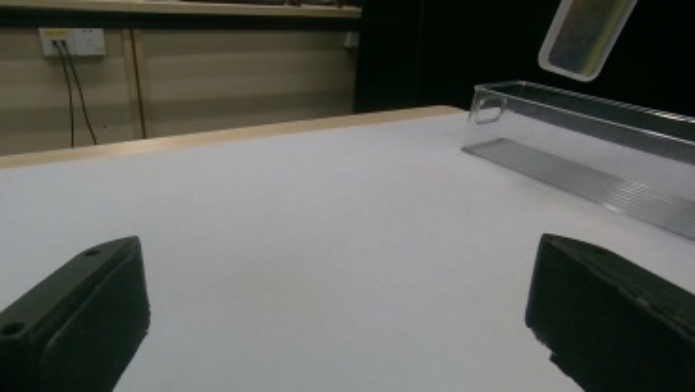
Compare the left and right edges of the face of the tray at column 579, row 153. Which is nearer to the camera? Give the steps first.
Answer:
Normal (right, down, forward): [-0.76, 0.23, -0.61]
Result: Right
